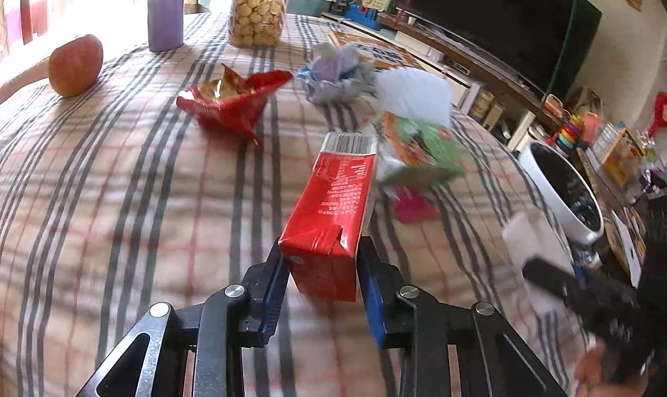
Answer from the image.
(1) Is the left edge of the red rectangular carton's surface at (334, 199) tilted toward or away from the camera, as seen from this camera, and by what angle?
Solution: 7° away
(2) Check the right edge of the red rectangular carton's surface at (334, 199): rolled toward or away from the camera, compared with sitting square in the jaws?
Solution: toward
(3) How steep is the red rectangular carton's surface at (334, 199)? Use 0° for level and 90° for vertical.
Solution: 19°
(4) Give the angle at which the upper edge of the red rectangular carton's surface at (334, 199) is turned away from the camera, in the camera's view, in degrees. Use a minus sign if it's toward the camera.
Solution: 42
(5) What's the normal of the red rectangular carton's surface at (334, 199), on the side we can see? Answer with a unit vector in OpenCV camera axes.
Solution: (-0.09, -0.66, -0.74)
